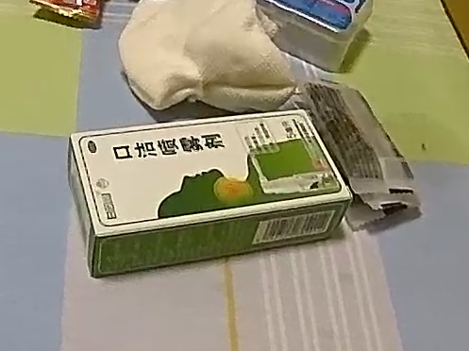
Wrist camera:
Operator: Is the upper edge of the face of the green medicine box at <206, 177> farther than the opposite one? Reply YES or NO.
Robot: YES
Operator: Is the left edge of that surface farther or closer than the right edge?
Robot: Closer
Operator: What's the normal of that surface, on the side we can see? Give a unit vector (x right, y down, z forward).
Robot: x=0.20, y=-0.62, z=-0.76
